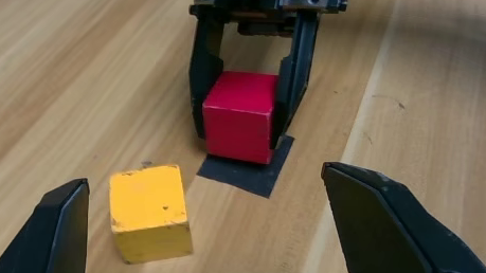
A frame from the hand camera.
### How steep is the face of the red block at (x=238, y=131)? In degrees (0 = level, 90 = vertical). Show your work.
Normal (right, down, forward): x=-0.26, y=0.63, z=-0.73
Up: x=0.05, y=-0.65, z=-0.76
Result: 82°

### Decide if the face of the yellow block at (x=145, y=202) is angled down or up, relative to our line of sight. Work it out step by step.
Normal (right, down, forward): x=0.05, y=-0.65, z=-0.76
Result: up

